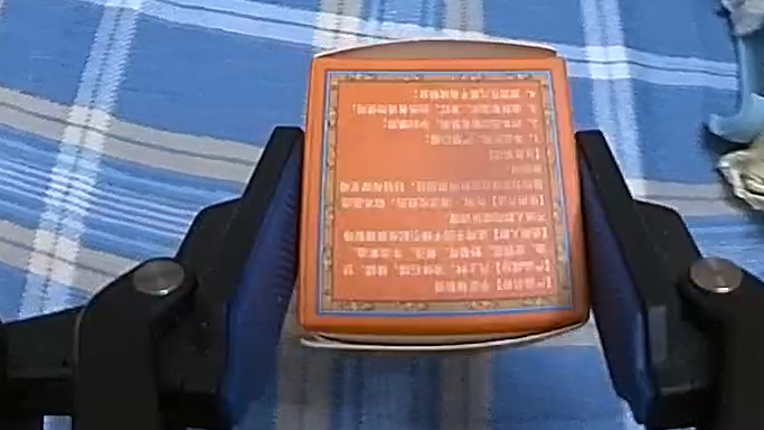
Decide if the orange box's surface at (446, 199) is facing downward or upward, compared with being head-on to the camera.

up

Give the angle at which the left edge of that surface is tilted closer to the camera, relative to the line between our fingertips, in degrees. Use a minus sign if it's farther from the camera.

3

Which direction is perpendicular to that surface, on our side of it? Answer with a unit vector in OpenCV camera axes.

x=-0.02, y=-0.25, z=-0.97

